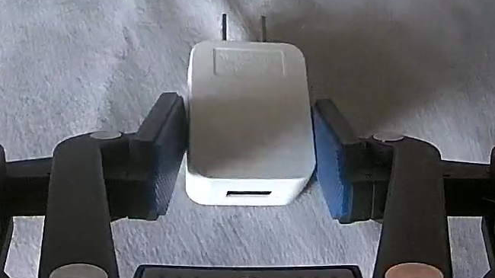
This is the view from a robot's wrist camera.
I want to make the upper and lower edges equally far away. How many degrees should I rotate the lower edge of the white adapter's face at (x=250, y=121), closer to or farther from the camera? turn it farther from the camera by 30 deg
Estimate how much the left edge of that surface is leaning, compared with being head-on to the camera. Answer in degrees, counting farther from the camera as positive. -2
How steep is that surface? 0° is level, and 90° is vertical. 9 deg
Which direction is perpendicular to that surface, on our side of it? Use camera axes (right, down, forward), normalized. [0.03, -0.47, -0.88]
